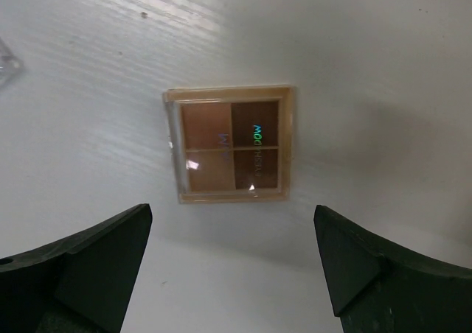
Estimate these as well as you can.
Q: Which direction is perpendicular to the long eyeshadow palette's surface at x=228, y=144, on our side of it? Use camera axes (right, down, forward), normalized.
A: [-0.04, 0.41, -0.91]
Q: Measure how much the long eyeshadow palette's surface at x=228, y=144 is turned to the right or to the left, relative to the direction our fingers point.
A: left by 1 degree
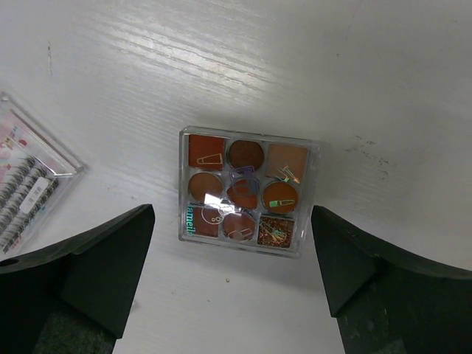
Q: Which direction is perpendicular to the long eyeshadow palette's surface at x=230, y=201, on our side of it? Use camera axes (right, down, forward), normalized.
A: [-0.14, 0.35, -0.92]
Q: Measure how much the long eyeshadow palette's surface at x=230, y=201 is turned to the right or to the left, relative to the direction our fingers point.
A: left by 7 degrees
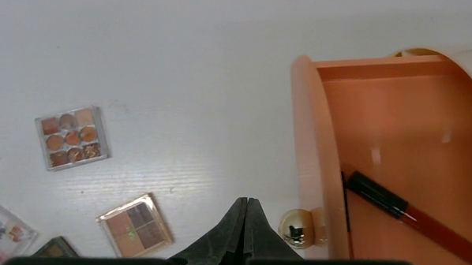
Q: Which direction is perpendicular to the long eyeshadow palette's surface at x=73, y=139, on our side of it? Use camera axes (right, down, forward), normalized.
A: [-0.04, -0.16, -0.99]
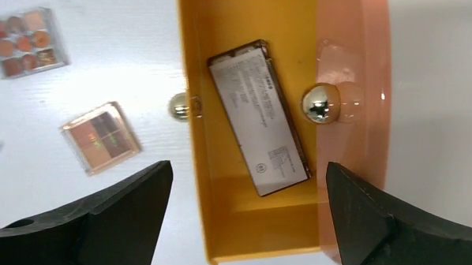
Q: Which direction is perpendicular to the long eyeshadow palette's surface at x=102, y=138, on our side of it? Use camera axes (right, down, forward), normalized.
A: [-0.02, 0.15, -0.99]
